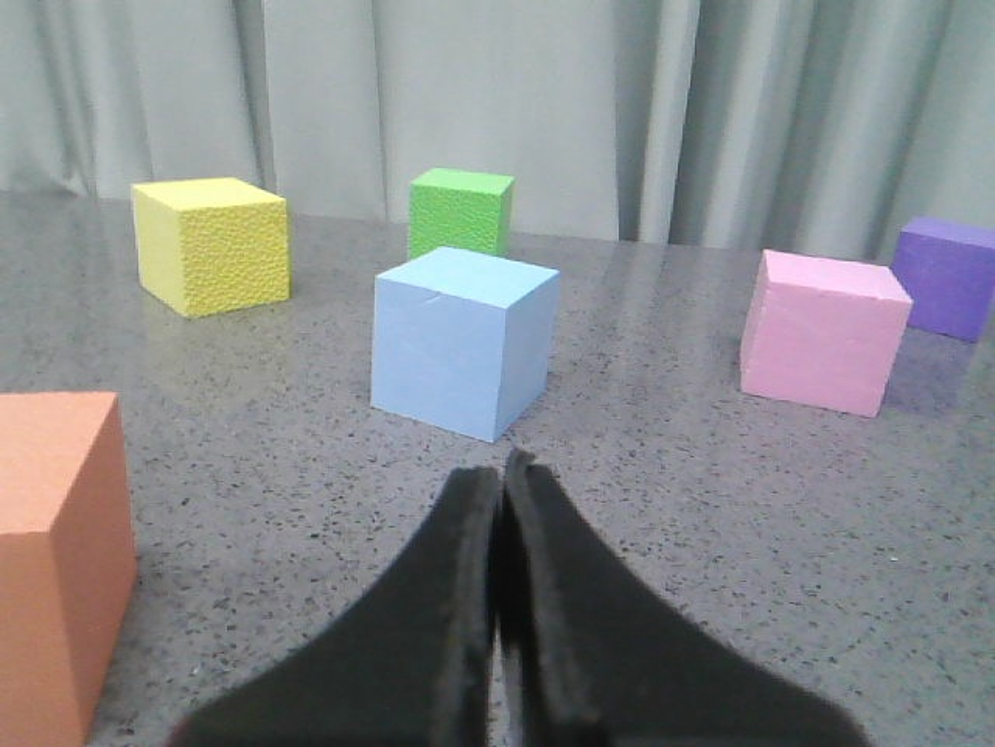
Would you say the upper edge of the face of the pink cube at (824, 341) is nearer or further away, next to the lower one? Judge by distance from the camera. nearer
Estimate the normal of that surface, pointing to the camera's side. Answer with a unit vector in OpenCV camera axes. [-0.30, 0.38, -0.87]
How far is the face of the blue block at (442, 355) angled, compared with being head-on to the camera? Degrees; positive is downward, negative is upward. 23
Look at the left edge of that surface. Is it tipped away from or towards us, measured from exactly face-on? away
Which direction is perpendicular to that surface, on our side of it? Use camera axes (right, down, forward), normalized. [-0.40, 0.36, -0.84]
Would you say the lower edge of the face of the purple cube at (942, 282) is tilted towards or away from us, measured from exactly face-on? away
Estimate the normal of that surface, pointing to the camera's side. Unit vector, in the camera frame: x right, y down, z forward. [-0.58, 0.31, -0.75]
